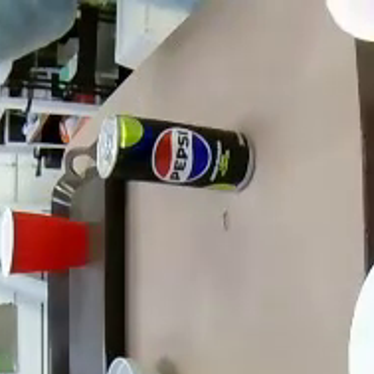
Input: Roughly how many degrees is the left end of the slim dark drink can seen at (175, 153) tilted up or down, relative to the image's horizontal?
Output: Up by 7 deg
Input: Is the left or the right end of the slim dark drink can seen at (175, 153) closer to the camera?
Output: The left end
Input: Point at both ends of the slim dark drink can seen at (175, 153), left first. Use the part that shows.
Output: (97, 144) and (252, 164)
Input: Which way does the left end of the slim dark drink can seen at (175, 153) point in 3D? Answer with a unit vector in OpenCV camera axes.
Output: (-0.92, -0.11, -0.38)
